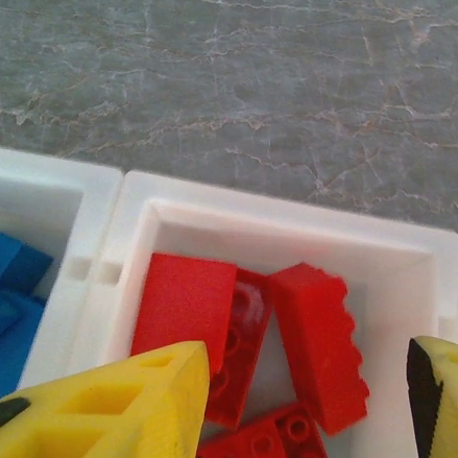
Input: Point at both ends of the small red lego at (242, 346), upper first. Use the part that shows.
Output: (255, 272) and (227, 428)
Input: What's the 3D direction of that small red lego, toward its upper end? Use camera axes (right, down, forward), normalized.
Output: (0.19, -0.97, 0.17)
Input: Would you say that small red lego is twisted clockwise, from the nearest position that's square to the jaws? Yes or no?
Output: Yes
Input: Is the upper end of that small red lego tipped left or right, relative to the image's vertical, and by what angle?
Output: 10 degrees right
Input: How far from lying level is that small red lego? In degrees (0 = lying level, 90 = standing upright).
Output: 5 degrees
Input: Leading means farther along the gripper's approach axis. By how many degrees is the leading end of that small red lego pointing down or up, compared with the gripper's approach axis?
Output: 50 degrees up
